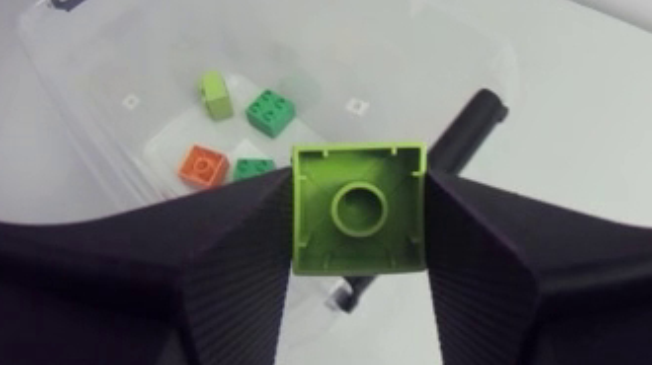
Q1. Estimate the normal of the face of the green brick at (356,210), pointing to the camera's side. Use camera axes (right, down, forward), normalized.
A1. (-0.06, 0.11, -0.99)

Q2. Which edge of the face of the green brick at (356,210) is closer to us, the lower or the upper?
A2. The upper edge

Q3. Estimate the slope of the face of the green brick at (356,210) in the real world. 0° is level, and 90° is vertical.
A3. 33 deg

